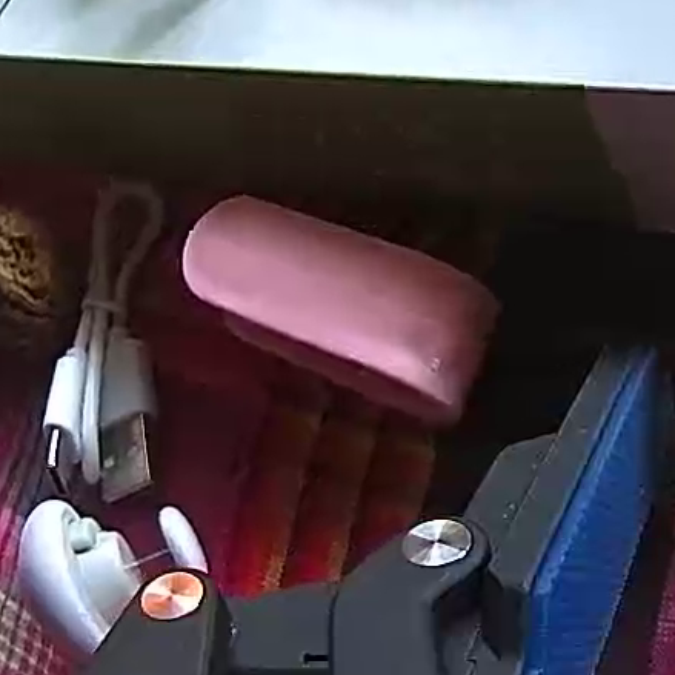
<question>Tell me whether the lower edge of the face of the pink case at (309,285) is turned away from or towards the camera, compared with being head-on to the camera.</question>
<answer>Towards.</answer>
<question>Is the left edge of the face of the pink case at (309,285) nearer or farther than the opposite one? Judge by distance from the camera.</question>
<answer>Farther.</answer>
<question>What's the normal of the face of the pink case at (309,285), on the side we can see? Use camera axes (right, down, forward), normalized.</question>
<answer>(-0.35, -0.39, -0.85)</answer>
